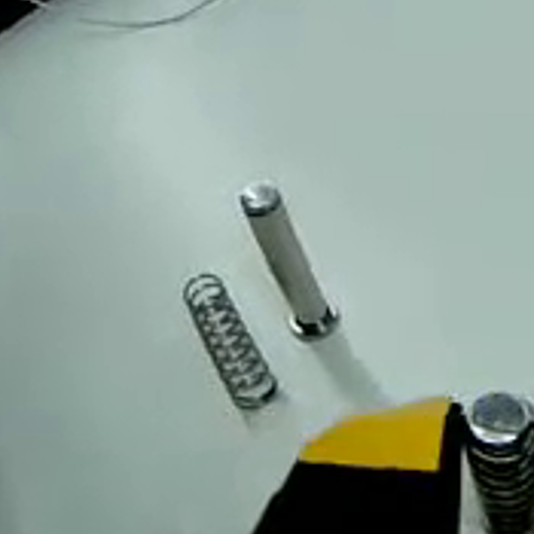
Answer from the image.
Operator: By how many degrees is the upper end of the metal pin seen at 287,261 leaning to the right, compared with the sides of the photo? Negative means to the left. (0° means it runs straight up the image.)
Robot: -24
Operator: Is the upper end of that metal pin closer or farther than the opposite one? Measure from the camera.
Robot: Closer.
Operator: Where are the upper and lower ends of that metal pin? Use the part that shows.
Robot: 254,184 and 323,336
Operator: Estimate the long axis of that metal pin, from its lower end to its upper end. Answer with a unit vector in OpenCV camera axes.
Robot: [-0.31, -0.64, -0.70]
